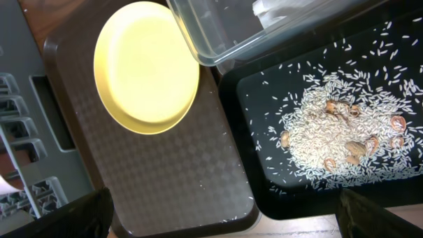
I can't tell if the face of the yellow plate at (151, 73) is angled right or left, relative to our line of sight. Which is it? left
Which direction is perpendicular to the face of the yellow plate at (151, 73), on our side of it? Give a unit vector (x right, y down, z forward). (-0.39, 0.16, -0.91)
